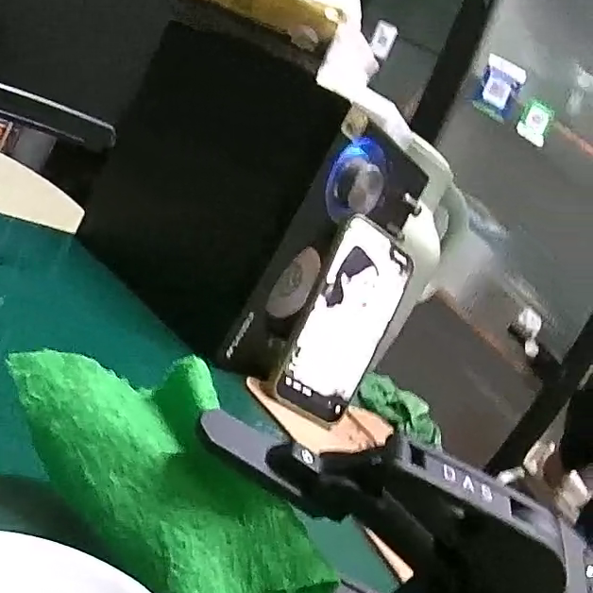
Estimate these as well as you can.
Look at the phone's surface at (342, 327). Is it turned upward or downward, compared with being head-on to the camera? down
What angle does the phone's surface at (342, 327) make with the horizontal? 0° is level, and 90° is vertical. 78 degrees
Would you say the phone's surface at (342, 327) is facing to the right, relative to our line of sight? yep
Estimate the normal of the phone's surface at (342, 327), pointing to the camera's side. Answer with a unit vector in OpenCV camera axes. x=0.54, y=0.25, z=-0.80
